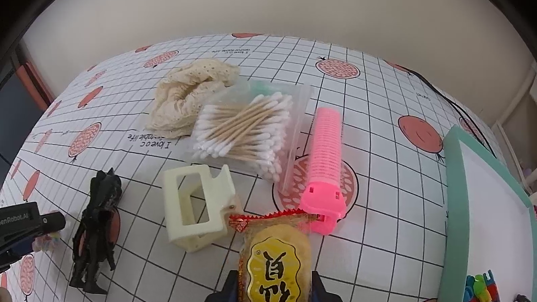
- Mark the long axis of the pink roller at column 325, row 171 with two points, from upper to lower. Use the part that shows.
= column 328, row 107 and column 319, row 235
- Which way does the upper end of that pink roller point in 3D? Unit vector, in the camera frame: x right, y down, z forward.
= (0.20, -0.73, 0.65)
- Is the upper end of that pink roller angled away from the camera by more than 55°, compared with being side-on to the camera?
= No.
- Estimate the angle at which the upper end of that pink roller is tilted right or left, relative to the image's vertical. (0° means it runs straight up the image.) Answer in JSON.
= {"direction": "right", "degrees": 4}
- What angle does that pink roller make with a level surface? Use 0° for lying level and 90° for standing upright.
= 2°.
